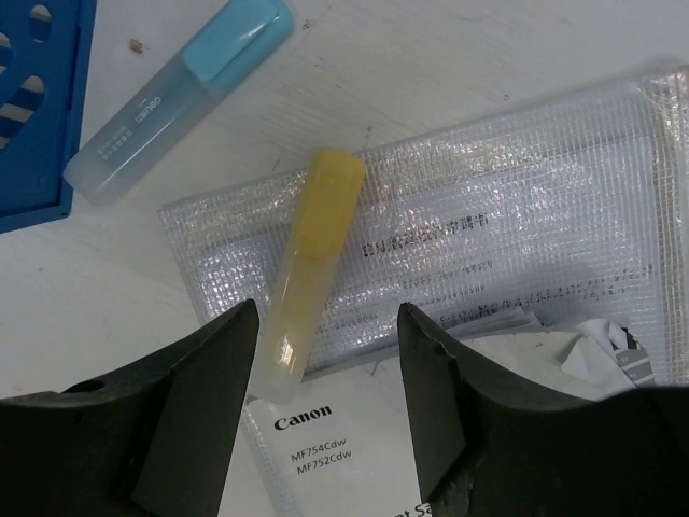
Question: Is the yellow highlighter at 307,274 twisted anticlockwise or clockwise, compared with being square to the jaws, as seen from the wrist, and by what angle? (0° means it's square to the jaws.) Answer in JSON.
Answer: {"direction": "clockwise", "degrees": 20}

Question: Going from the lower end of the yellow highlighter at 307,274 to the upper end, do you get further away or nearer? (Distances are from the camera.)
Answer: nearer

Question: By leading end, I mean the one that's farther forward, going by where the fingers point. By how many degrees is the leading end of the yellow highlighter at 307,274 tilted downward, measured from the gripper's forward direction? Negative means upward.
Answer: -55

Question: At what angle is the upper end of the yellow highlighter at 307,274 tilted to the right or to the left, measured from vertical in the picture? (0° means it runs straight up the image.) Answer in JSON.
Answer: {"direction": "right", "degrees": 16}

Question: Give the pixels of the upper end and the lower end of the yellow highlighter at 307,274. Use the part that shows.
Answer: 344,151 and 270,400

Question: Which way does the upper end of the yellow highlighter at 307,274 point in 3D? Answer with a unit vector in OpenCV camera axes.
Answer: [0.29, -0.92, -0.25]

